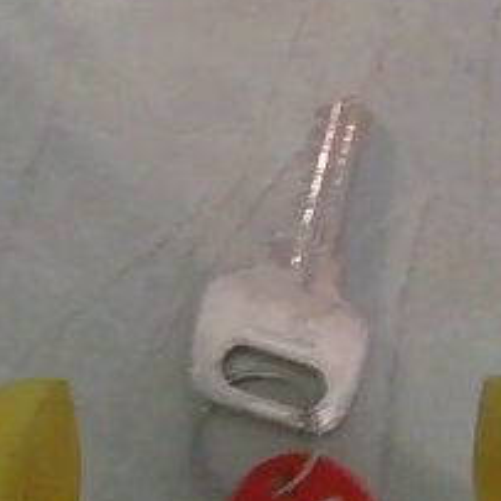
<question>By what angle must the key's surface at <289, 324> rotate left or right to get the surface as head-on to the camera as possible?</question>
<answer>Turn it 5 degrees left</answer>
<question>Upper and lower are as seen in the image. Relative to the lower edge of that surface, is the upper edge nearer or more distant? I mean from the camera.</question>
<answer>More distant</answer>
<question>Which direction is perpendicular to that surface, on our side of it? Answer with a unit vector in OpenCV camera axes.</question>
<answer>[0.04, -0.37, -0.93]</answer>
